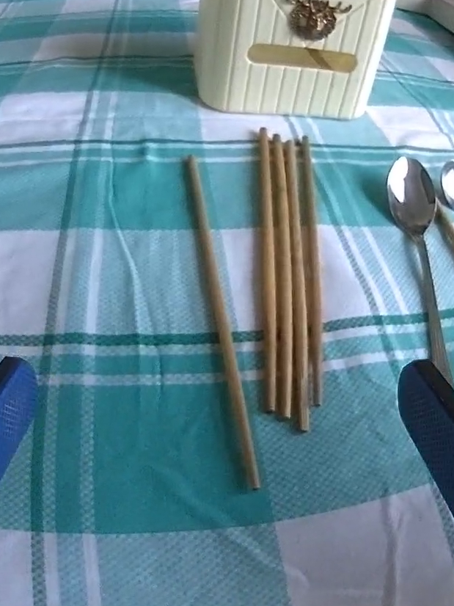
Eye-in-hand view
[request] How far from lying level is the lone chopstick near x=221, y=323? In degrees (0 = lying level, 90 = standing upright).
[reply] 1°
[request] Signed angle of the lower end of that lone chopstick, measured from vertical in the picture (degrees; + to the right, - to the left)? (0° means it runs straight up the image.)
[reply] 11
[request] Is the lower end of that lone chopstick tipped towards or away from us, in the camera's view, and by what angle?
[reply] towards by 40°
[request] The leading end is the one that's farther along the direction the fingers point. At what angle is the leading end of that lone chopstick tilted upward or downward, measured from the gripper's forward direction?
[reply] up by 29°
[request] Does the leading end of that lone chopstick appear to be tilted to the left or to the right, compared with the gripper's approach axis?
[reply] left
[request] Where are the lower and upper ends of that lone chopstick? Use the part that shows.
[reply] x=255, y=490 and x=188, y=155
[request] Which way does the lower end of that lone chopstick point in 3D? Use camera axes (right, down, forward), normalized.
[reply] x=0.17, y=0.79, z=-0.59
